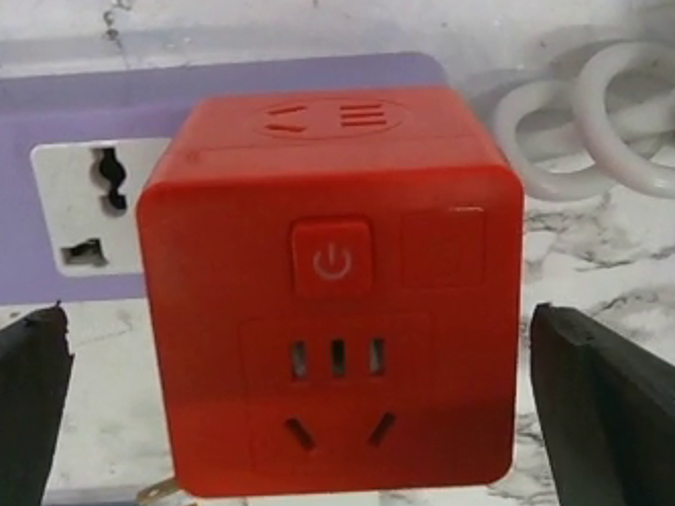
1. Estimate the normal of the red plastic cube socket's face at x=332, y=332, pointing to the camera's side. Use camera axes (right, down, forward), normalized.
x=0.05, y=0.38, z=-0.93
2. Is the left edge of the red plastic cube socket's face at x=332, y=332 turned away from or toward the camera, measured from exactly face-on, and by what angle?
toward by 3°
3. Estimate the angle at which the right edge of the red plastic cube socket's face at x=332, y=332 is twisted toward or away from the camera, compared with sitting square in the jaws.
away by 3°
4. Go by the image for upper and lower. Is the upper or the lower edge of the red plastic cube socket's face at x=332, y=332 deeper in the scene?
lower
